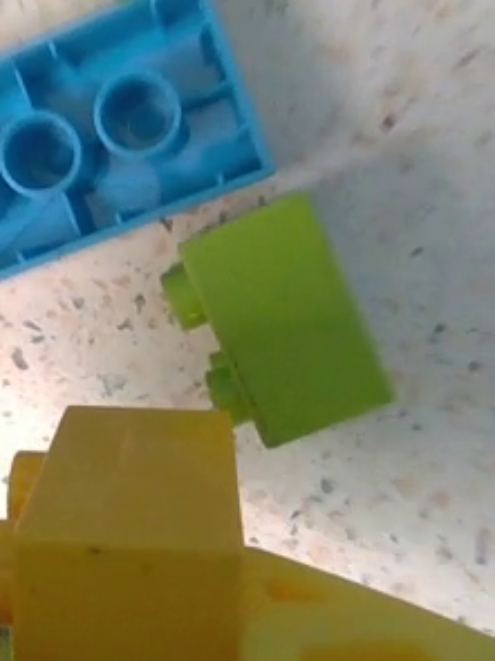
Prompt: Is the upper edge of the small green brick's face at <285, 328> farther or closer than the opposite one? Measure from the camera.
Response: closer

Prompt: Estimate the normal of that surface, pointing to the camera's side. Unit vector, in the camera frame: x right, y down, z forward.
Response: [0.00, 0.15, -0.99]

